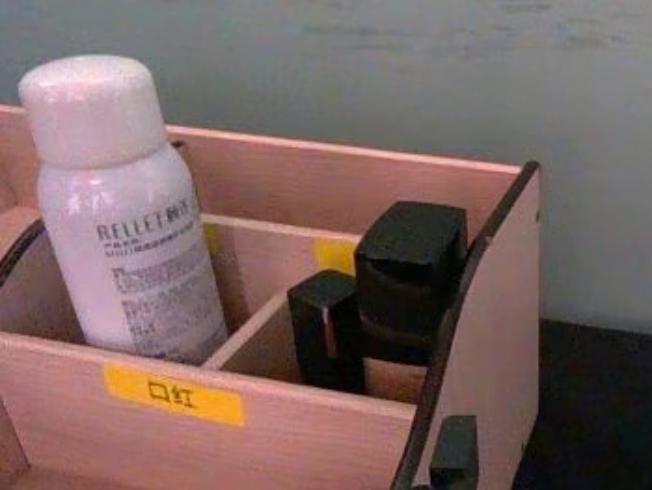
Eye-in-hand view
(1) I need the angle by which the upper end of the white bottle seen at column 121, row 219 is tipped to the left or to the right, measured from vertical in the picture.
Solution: to the left by 17°
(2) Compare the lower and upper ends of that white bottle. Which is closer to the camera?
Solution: the upper end
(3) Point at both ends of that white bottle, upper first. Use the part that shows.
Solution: column 71, row 57 and column 169, row 372
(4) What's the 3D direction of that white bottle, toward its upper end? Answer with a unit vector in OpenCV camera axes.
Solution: x=-0.17, y=-0.90, z=-0.40
